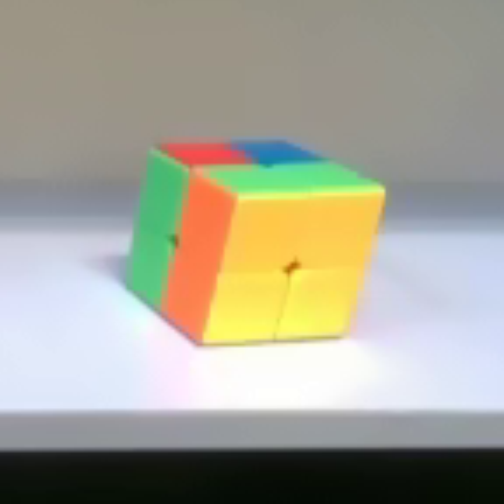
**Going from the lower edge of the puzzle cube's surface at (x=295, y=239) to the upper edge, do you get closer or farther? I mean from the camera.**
closer

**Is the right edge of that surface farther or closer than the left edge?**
farther

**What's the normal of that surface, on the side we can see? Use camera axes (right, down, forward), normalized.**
x=0.48, y=0.43, z=-0.76

